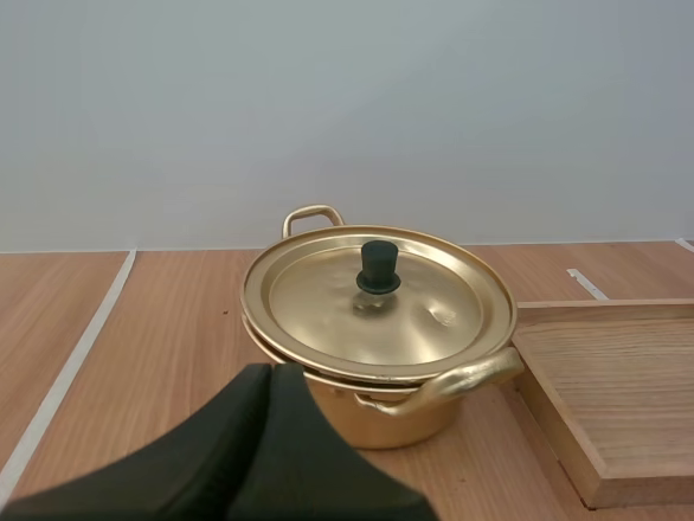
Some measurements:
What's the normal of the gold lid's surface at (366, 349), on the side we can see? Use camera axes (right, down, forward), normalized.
[0.04, -0.87, -0.48]

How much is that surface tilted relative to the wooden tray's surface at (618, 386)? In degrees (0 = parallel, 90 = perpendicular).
0 deg.

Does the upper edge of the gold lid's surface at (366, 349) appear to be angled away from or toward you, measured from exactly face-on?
Away.

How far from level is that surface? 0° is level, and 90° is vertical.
1 deg.

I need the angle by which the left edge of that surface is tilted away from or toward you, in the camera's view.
Toward by 6 deg.

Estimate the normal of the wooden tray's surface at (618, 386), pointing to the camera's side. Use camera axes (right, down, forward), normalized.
[0.04, -0.87, -0.49]

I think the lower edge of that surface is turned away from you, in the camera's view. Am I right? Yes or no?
No.

